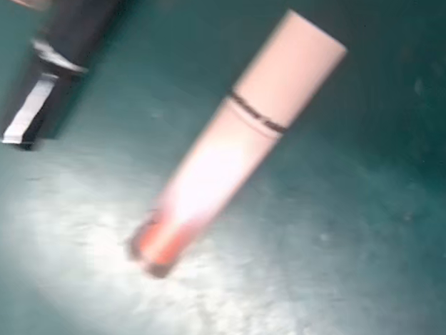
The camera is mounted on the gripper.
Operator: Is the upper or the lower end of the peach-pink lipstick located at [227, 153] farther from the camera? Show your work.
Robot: Ends: lower [140, 266]; upper [322, 29]
Axis, upper to lower (right, down, forward): x=-0.57, y=0.72, z=0.40
Result: the lower end
